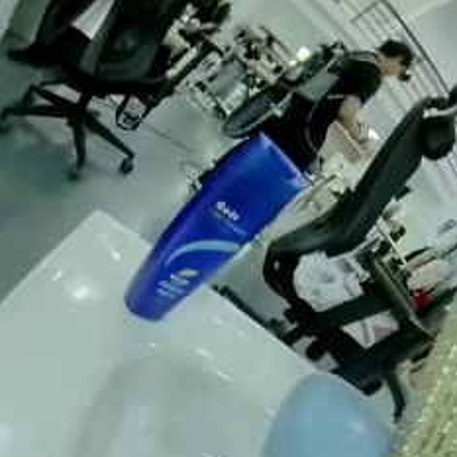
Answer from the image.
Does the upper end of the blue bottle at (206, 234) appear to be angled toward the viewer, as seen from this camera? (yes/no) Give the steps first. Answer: Ends: upper (286, 154); lower (134, 316)
Axis, lower to upper (right, down, forward): x=0.67, y=-0.67, z=-0.31
Result: Yes
